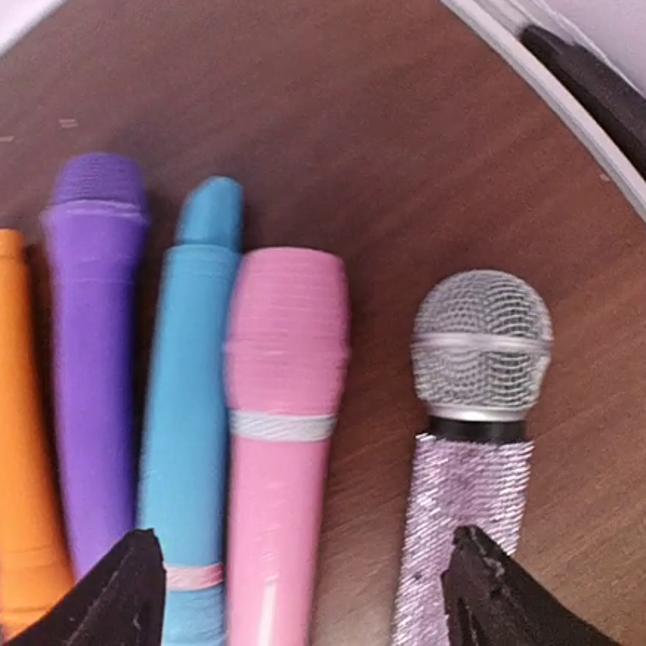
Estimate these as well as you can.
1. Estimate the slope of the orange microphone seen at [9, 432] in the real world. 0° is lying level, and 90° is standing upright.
5 deg.
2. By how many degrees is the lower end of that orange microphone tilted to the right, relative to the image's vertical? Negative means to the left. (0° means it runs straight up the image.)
6
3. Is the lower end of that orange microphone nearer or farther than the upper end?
Nearer.
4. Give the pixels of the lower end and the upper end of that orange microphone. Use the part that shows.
[46, 633] and [3, 230]
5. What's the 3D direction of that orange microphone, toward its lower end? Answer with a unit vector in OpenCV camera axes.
(0.25, 0.93, -0.27)
